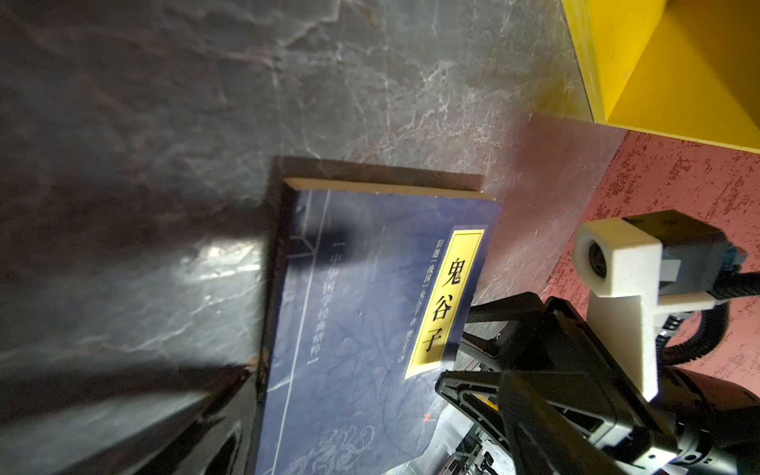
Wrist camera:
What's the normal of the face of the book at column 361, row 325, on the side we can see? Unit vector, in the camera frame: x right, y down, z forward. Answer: (0.61, 0.41, -0.68)
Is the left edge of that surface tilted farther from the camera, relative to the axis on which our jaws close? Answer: no
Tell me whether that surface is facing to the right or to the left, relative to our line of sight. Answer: to the right
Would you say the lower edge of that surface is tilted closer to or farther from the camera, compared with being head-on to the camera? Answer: farther from the camera
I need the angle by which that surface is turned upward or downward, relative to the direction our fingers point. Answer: downward by 4 degrees
